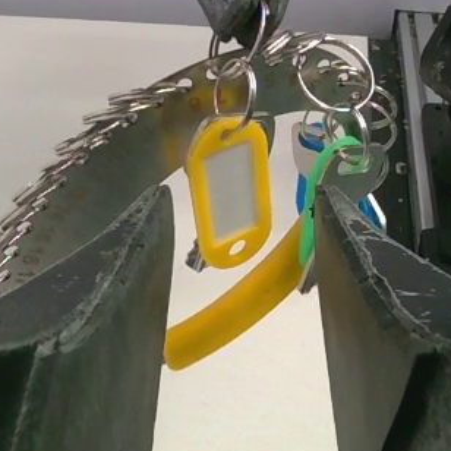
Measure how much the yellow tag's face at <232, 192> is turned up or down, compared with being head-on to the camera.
37° down
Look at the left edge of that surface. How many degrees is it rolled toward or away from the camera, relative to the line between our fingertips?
17° toward
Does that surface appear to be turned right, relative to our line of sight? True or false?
true
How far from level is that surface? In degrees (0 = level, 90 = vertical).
85°
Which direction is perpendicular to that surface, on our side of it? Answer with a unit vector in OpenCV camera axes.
[0.27, 0.62, -0.74]
